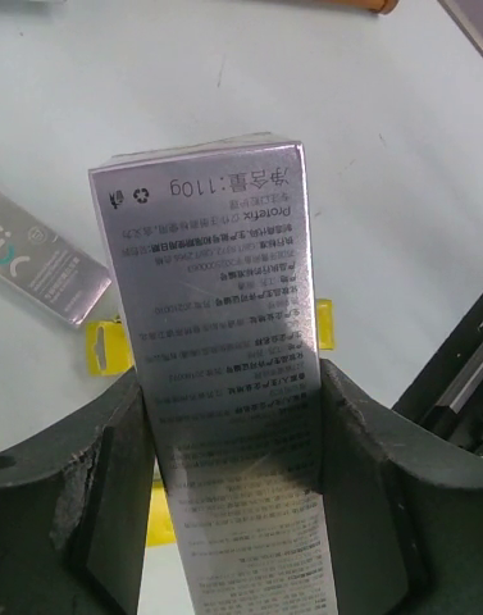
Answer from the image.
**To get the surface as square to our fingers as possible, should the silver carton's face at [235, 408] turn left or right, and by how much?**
Turn it left by 6°.

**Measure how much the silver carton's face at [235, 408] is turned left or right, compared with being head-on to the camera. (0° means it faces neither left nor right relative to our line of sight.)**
Right by 5°.

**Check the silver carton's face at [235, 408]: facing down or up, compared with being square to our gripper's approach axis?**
Up.

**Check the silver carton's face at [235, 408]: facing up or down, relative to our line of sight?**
Down.

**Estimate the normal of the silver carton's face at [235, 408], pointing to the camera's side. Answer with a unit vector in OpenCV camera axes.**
[0.08, 0.33, -0.94]

